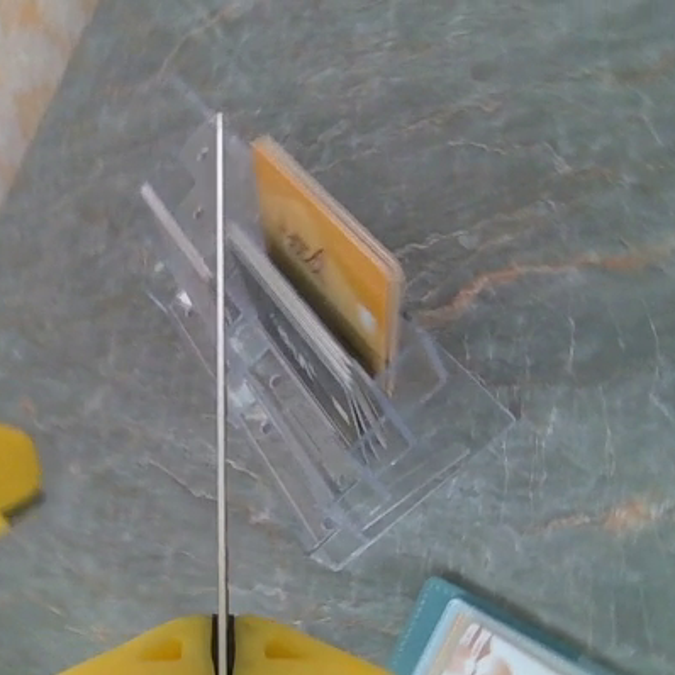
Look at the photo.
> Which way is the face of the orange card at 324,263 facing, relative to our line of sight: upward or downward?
down
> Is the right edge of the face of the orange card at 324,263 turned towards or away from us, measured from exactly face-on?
towards
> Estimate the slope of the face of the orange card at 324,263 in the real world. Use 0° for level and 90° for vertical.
55 degrees
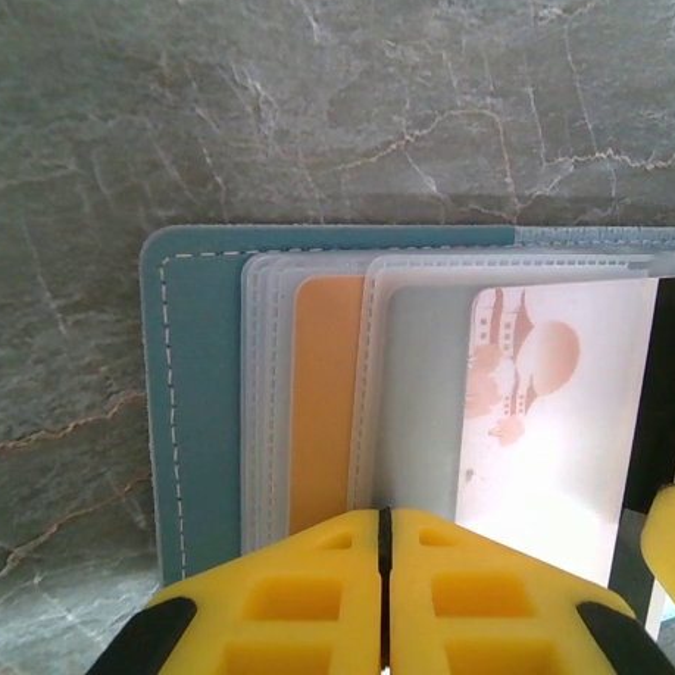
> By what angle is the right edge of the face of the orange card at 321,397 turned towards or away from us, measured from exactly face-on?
away by 11 degrees
